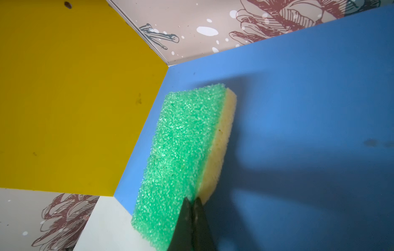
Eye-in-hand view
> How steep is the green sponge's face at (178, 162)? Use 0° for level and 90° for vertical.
5°
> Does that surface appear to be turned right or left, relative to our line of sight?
left
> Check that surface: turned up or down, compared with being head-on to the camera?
up
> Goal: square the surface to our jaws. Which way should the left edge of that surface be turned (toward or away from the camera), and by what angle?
turn it toward the camera by 35°
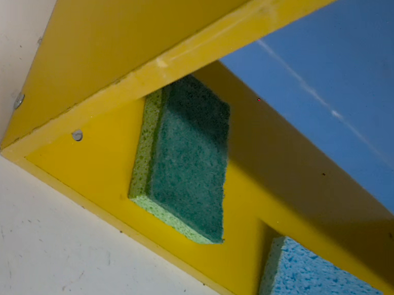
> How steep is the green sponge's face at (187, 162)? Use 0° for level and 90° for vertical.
2°
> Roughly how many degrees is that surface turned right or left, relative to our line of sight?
right by 55°
